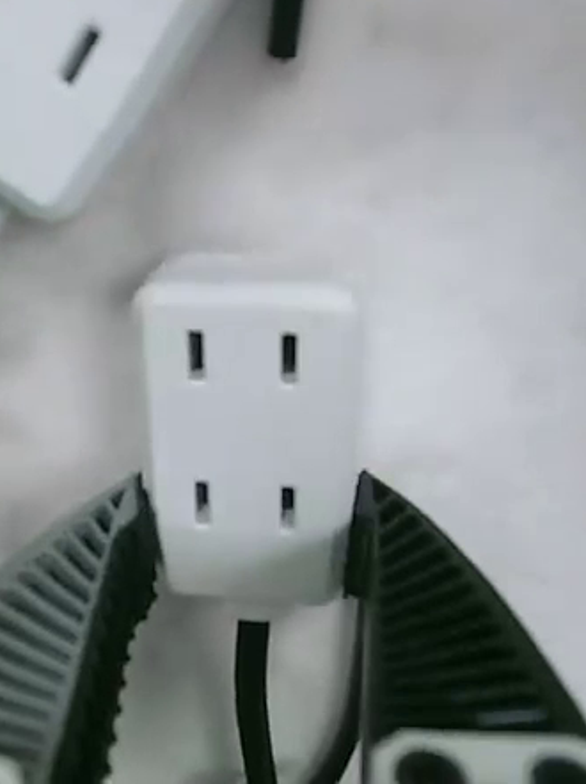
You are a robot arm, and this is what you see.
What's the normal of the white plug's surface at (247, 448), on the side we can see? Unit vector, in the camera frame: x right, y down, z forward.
x=-0.02, y=0.45, z=-0.89
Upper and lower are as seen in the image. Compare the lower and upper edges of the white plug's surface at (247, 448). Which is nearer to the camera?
Upper.
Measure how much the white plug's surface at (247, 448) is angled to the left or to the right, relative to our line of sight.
5 deg left.
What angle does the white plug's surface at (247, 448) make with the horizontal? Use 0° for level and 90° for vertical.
5 deg.
